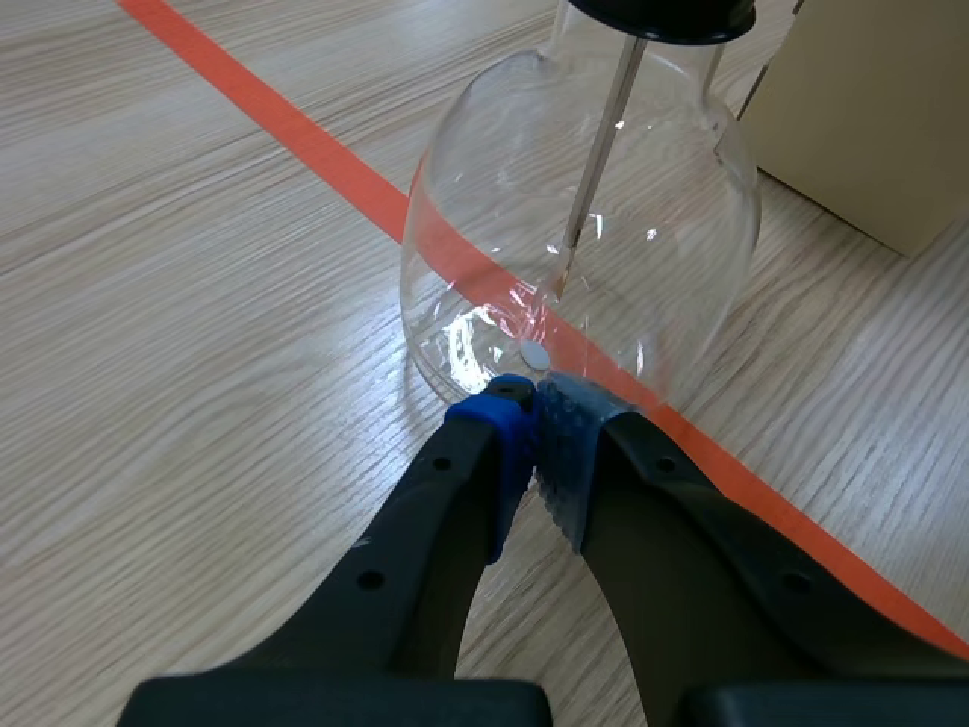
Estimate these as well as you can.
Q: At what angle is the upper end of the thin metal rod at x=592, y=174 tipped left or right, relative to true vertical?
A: 2 degrees right
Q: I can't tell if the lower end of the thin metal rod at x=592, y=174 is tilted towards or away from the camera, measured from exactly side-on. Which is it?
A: Away
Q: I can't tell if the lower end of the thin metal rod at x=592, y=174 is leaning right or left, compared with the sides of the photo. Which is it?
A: Left
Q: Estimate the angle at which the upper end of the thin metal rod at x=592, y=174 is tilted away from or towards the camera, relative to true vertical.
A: 19 degrees away
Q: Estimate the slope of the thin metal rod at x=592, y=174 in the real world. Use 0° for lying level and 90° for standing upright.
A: 71 degrees
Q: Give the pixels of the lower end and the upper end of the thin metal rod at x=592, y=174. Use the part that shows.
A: x=553, y=294 and x=637, y=37
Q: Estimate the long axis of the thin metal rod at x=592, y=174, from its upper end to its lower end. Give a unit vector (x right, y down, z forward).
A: x=-0.21, y=0.78, z=0.59
